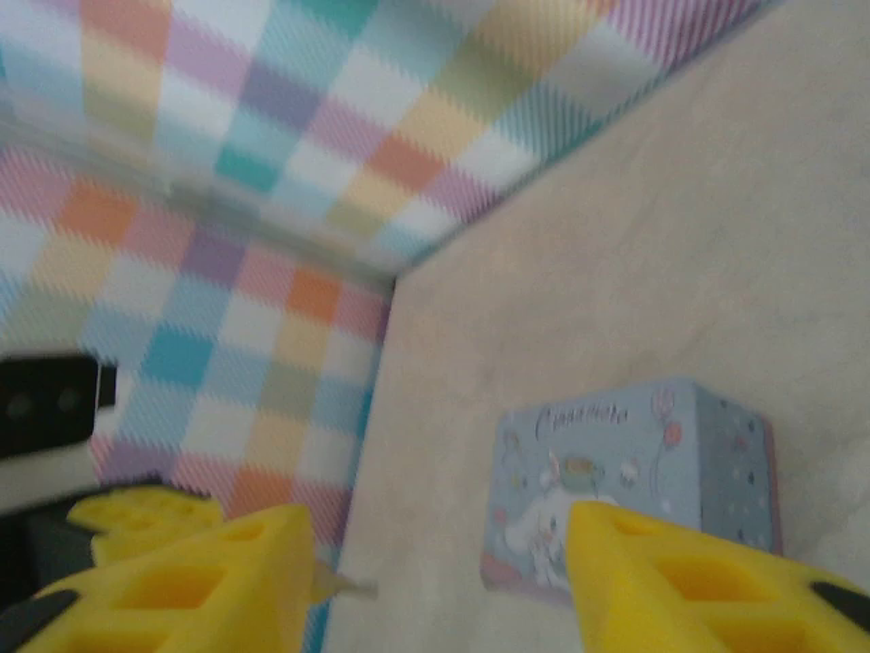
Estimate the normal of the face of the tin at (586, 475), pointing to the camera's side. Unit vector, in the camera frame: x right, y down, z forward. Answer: [-0.84, -0.32, -0.44]
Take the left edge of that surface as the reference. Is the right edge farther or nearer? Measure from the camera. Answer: nearer
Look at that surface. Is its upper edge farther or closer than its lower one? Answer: farther
